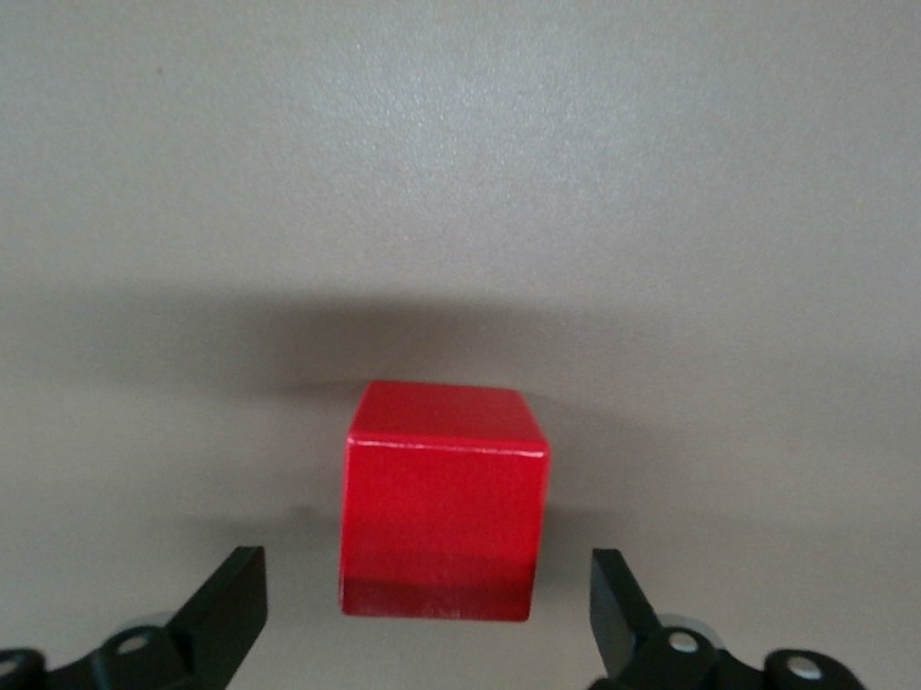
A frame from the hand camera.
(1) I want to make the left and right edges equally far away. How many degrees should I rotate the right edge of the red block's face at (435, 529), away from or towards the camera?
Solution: 0 degrees.
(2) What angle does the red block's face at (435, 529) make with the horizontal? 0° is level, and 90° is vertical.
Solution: 1 degree.
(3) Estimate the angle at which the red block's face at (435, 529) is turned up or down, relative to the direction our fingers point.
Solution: 7 degrees down.
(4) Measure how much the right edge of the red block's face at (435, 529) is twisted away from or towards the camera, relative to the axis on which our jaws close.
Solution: 3 degrees away.
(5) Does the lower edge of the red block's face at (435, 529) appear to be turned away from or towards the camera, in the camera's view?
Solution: Away.
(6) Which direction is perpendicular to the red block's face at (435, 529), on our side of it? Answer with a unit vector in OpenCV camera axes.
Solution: (0.04, 0.19, -0.98)
